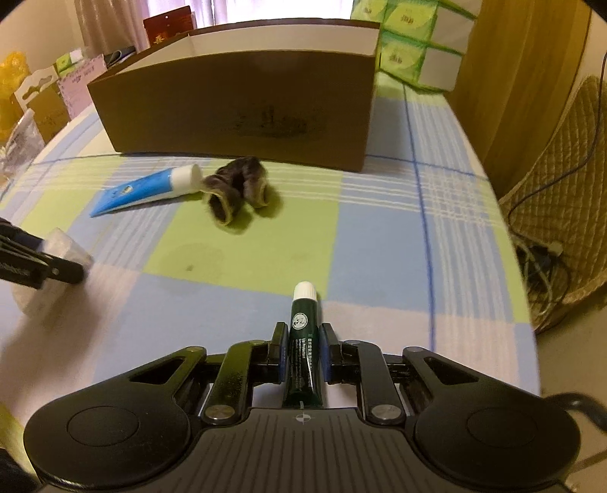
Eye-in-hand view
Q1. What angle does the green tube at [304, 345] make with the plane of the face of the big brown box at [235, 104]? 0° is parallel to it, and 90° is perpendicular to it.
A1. 63°

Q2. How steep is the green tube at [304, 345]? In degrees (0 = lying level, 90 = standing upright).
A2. 22°

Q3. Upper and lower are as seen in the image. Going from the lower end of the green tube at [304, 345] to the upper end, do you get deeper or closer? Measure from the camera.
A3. Deeper

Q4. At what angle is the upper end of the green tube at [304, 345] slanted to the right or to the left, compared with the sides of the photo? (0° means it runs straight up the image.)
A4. To the right by 1°

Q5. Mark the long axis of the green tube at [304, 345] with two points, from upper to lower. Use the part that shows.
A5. [305, 281] and [303, 408]

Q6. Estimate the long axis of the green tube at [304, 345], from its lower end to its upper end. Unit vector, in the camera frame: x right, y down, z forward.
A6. (0.01, -0.52, 0.85)

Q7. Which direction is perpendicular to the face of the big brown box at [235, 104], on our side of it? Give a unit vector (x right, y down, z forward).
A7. (-0.26, 0.79, -0.56)

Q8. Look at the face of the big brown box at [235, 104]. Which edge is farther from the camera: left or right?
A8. The left edge

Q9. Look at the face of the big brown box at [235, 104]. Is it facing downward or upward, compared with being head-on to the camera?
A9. Downward

